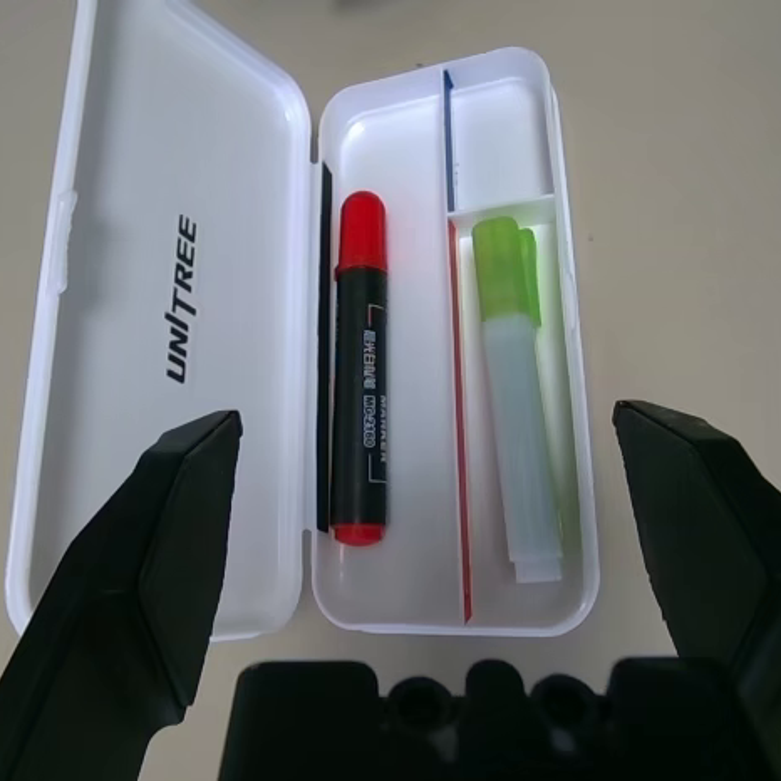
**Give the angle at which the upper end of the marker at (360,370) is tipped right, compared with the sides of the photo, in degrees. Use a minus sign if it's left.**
1

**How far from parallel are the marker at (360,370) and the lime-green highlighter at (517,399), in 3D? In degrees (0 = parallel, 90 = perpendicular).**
8°.

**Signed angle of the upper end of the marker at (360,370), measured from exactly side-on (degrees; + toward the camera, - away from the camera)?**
-21

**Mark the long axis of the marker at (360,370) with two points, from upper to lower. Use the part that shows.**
(363,191) and (357,545)

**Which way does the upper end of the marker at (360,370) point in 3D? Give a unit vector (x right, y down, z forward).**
x=0.00, y=-0.95, z=0.30

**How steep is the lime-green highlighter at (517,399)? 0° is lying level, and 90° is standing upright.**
7°.

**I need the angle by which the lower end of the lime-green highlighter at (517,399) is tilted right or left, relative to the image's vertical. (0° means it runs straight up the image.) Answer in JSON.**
{"direction": "right", "degrees": 6}

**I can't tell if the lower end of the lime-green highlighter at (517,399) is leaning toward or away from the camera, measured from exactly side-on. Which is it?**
Toward.

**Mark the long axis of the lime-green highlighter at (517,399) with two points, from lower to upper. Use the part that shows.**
(535,581) and (498,217)

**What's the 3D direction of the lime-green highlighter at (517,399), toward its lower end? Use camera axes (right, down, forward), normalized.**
x=0.07, y=0.98, z=-0.18

